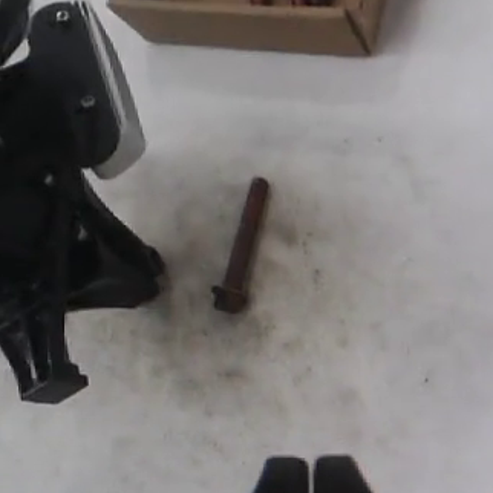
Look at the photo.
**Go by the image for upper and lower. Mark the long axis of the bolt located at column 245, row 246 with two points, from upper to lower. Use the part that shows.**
column 263, row 178 and column 228, row 313

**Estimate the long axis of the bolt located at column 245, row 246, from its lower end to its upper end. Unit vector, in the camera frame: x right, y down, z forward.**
x=0.24, y=-0.91, z=0.33

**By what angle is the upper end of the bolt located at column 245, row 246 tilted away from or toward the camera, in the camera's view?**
Away from the camera by 20°

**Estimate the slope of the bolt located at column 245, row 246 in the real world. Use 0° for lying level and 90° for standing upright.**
5°

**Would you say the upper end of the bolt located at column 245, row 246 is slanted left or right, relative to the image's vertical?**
Right

